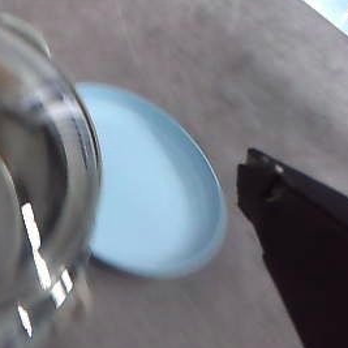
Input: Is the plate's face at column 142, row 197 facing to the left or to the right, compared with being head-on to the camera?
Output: Right
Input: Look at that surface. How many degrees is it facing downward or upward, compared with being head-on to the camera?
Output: 36 deg up
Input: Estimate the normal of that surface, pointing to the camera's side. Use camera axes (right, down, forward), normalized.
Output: [0.44, -0.57, -0.69]
